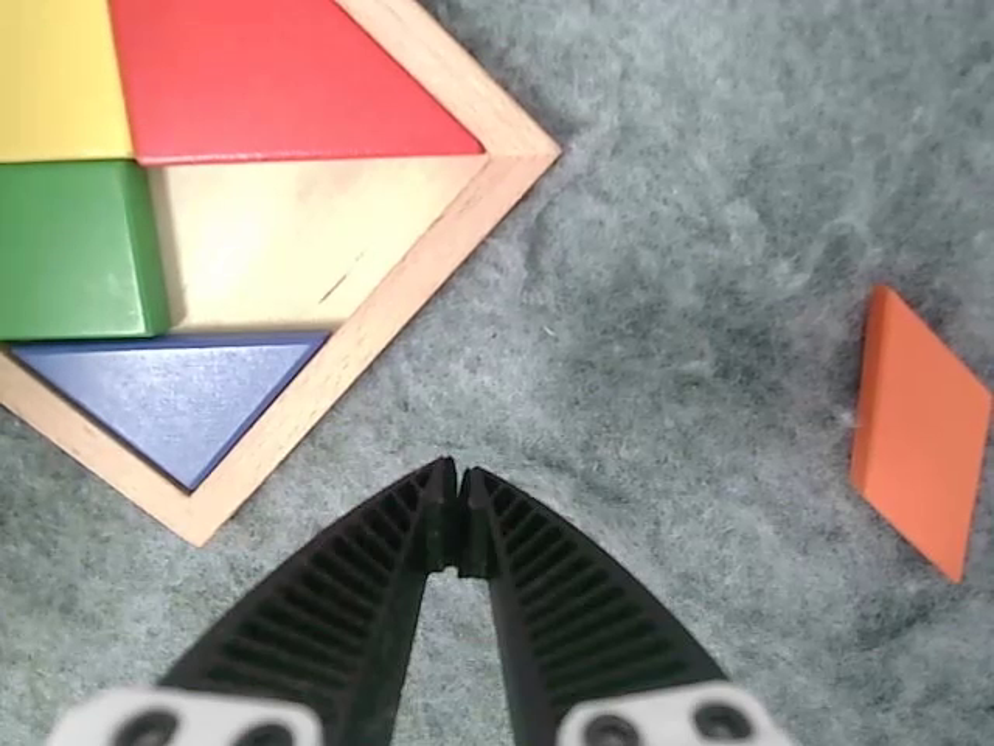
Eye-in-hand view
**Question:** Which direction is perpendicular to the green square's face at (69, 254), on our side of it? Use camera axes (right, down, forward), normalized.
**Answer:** x=-0.02, y=0.25, z=-0.97

